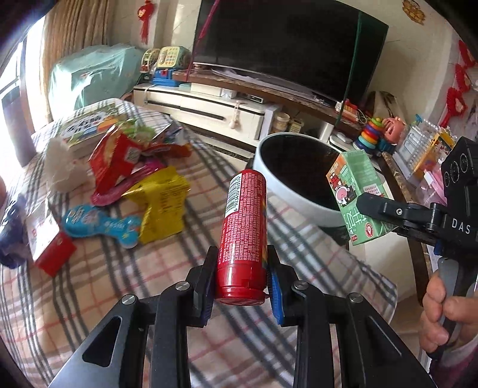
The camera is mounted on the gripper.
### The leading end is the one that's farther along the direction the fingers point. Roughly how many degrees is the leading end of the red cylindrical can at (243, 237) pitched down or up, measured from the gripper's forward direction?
37° up

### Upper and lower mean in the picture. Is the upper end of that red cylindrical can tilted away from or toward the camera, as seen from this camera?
away

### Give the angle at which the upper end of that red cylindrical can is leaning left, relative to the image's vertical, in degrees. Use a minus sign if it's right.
-4

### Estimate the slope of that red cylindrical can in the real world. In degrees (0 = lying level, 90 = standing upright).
4°

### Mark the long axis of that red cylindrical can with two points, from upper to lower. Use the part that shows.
(248, 169) and (239, 305)

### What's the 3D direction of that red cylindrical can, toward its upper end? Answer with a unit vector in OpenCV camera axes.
[0.07, -0.75, 0.66]

